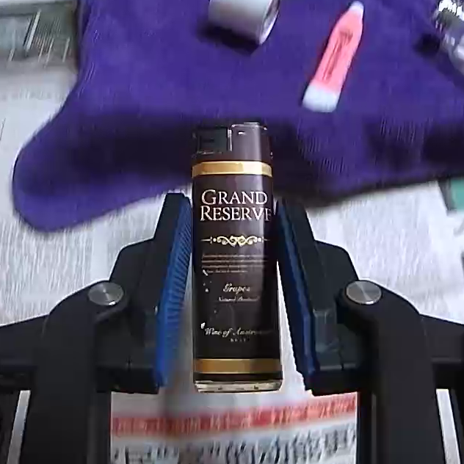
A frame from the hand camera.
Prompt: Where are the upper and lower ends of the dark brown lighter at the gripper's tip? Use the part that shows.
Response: column 230, row 123 and column 238, row 391

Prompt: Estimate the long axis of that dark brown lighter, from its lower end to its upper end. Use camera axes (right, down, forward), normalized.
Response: (-0.03, -0.96, 0.27)

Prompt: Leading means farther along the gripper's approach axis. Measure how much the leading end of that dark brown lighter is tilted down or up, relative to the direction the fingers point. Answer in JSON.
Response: {"direction": "up", "degrees": 42}

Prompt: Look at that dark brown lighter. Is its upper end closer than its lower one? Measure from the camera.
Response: no

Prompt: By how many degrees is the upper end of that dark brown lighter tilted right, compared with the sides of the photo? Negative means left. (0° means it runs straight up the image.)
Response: -2

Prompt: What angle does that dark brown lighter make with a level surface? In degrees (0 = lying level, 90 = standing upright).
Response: 5°

